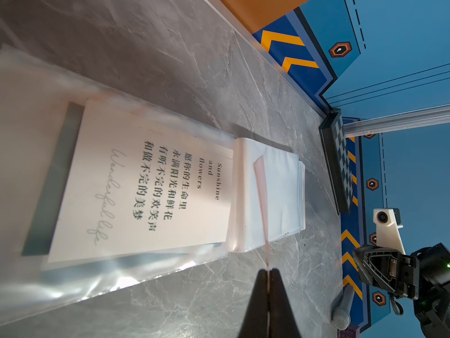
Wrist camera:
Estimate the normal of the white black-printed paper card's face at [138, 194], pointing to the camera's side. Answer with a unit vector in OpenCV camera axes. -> x=0.67, y=-0.09, z=-0.73
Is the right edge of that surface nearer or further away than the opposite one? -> Further away
